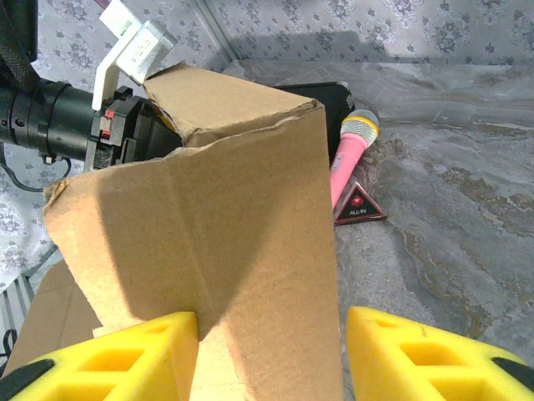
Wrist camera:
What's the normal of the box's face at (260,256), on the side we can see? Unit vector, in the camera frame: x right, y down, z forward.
x=0.49, y=0.27, z=-0.83
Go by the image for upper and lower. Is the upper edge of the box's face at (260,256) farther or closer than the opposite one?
Closer.
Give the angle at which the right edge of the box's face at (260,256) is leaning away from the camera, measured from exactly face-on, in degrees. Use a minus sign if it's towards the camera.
31
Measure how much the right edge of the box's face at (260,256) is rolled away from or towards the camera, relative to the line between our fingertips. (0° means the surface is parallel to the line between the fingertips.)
29 degrees away.
